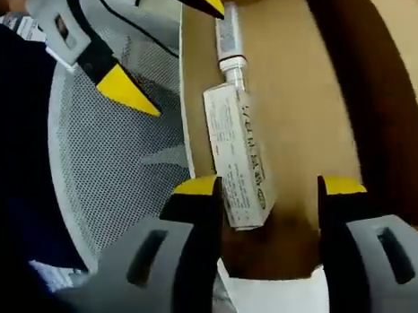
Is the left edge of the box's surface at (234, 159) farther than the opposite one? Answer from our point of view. Yes
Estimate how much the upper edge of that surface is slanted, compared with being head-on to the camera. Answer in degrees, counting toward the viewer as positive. 6
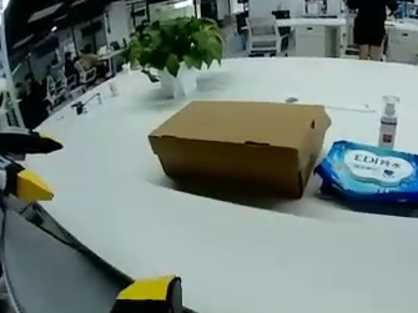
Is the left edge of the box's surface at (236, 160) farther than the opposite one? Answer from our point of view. Yes
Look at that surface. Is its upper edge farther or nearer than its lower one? Nearer
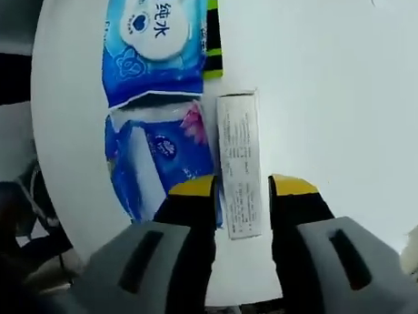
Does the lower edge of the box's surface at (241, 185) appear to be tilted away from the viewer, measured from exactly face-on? Yes
